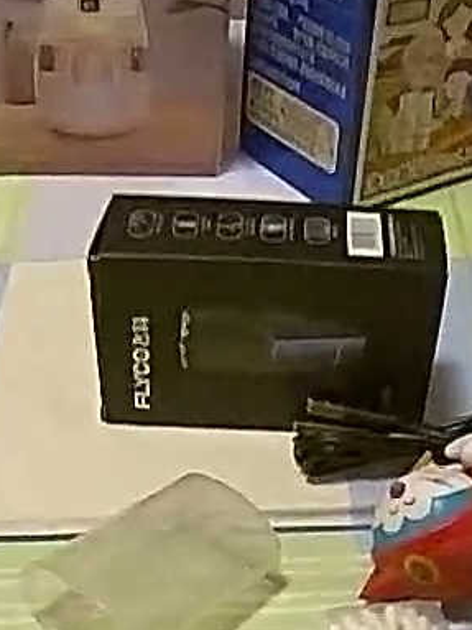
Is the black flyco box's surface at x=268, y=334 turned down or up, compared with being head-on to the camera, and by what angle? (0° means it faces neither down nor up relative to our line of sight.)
down by 35 deg
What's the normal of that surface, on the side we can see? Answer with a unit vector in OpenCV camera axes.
[-0.04, 0.56, -0.83]
